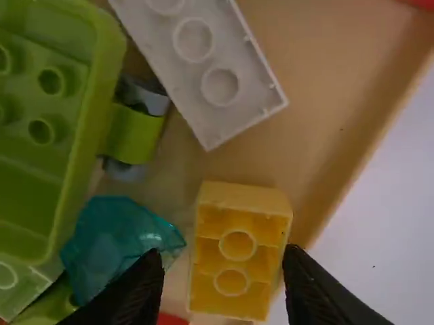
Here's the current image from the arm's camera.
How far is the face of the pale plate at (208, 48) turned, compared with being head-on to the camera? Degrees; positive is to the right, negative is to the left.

-2

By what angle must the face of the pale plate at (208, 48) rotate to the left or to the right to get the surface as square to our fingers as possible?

turn it 1 degree left

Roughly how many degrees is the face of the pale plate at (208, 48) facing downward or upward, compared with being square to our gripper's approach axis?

6 degrees up

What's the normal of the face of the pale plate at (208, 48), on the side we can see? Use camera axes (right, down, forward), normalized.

x=0.00, y=0.33, z=-0.94

